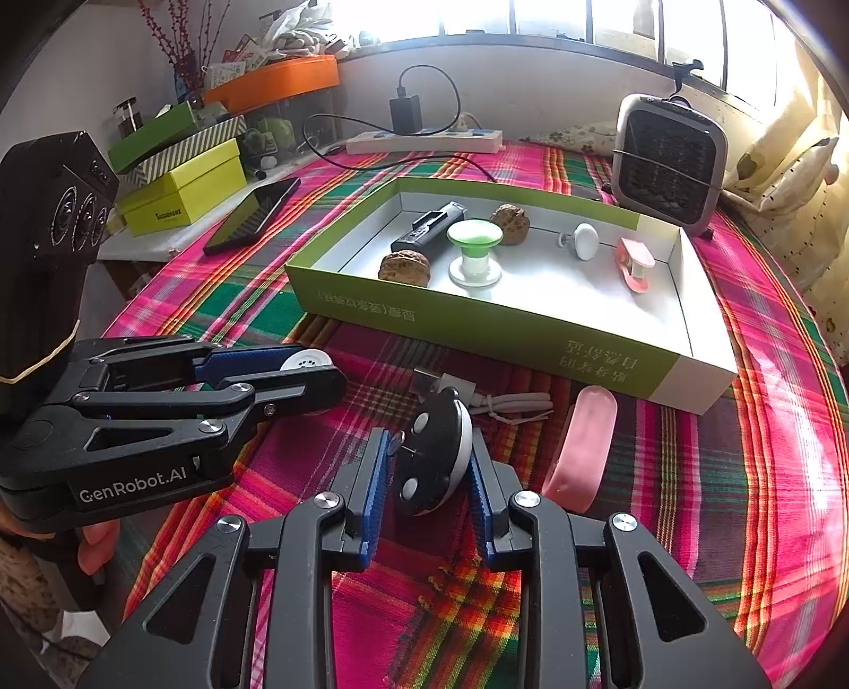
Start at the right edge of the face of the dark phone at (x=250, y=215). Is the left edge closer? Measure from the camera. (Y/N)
N
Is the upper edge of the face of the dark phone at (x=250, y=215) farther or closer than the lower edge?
farther
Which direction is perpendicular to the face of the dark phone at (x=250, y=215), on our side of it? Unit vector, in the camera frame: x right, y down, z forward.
[-0.10, -0.64, -0.76]
